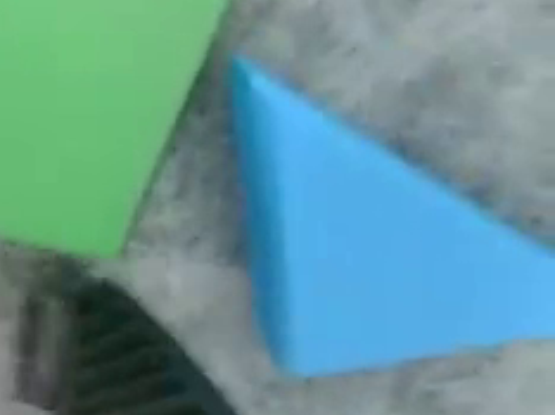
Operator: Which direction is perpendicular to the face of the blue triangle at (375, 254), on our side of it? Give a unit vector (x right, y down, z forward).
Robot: x=0.28, y=0.45, z=-0.85
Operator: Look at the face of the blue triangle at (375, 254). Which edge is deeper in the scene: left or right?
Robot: right
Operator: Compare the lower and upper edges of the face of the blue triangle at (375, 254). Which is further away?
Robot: lower
